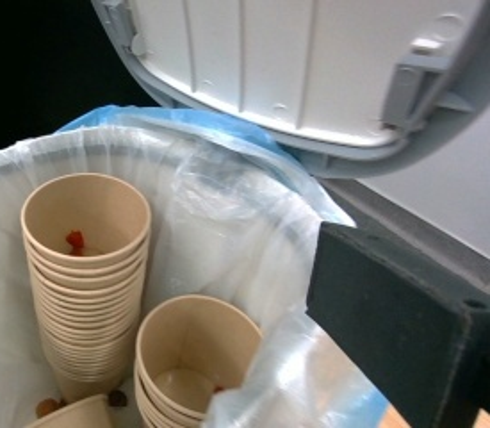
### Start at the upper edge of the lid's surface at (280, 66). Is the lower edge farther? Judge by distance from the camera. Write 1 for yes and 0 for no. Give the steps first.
Normal (right, down, forward): (-0.61, 0.62, -0.49)
Result: 1

